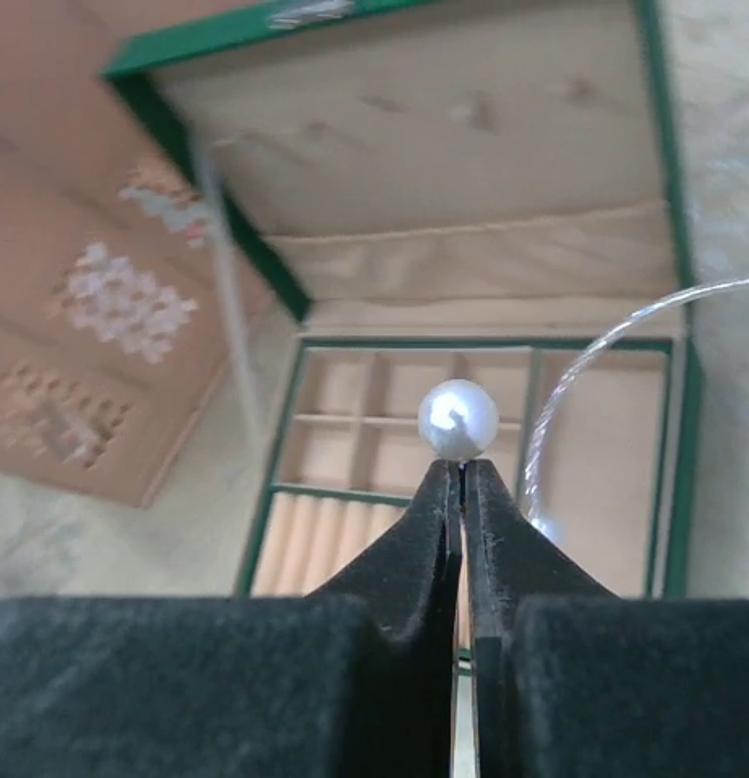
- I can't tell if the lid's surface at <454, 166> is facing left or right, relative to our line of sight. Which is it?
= Left
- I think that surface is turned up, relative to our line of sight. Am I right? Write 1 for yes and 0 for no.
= 0
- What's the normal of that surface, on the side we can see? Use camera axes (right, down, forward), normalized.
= (-0.33, 0.79, -0.51)
